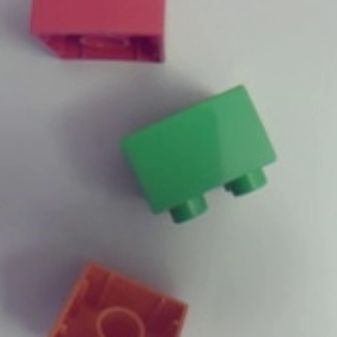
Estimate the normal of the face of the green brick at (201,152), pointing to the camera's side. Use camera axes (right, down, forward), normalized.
x=0.00, y=0.04, z=-1.00
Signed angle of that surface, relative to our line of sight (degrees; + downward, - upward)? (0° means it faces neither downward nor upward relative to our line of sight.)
0
